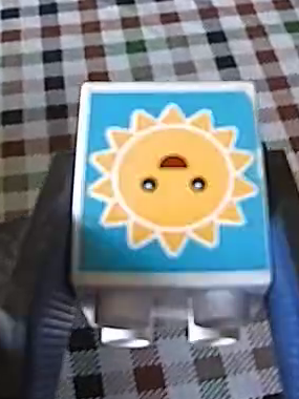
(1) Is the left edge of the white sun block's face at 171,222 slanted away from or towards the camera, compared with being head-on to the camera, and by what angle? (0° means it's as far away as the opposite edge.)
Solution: Towards by 1 deg.
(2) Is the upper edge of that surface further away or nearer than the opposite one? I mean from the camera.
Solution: Further away.
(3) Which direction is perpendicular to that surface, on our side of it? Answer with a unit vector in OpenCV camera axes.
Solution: [-0.01, -0.38, -0.92]
